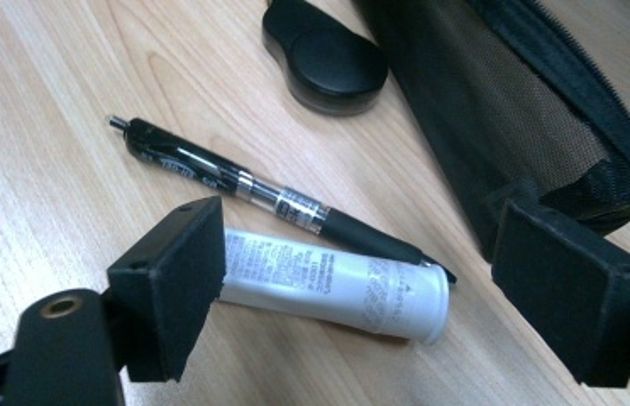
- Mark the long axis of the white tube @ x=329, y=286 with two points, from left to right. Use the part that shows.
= x=217, y=261 and x=447, y=312
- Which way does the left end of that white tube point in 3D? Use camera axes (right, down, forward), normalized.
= x=-0.98, y=-0.20, z=0.09
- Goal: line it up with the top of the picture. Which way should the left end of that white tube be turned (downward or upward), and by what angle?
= Turn it 12 degrees down
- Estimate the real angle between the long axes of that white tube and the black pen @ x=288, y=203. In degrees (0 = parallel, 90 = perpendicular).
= 12 degrees
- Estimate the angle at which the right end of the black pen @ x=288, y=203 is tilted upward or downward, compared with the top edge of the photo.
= 24 degrees down
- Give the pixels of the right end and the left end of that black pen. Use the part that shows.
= x=457, y=277 and x=105, y=123
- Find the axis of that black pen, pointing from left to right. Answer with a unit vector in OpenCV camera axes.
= x=0.91, y=0.40, z=-0.06
